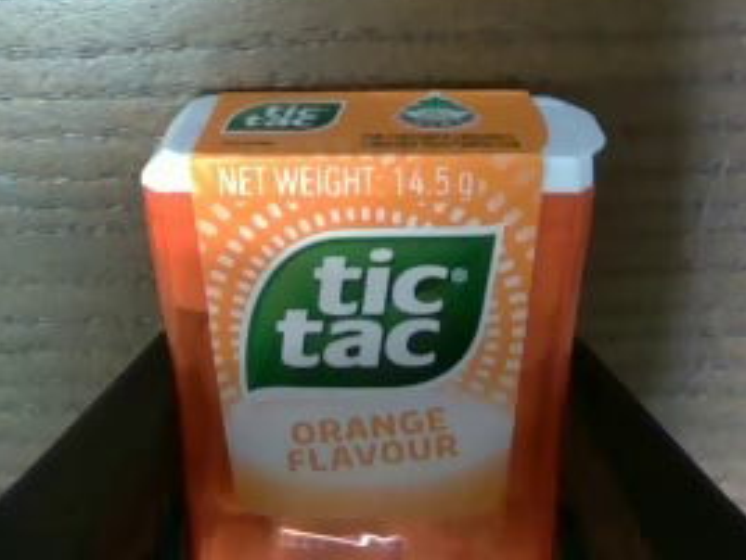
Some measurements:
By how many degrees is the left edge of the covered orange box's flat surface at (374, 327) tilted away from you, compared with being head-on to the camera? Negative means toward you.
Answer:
-1
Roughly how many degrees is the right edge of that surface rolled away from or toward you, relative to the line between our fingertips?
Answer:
Away from me by 4°.
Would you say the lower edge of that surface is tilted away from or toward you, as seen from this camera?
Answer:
Away from me.
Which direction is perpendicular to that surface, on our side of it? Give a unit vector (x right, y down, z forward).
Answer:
[0.02, 0.45, -0.89]
